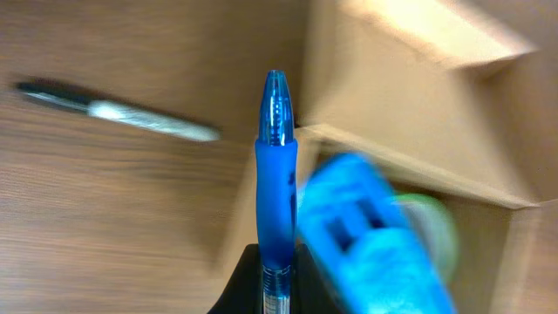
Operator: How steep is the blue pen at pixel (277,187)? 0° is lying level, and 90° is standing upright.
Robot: 15°
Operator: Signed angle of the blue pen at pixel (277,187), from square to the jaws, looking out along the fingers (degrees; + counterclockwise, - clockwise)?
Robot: 1
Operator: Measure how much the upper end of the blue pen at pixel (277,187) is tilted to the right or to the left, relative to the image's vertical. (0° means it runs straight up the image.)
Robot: 0°
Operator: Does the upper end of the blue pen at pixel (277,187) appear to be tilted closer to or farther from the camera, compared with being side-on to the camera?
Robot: closer
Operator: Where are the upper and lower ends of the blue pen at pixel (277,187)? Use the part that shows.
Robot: (276,71) and (278,313)
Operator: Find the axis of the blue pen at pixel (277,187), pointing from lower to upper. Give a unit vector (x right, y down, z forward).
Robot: (0.00, -0.95, -0.31)
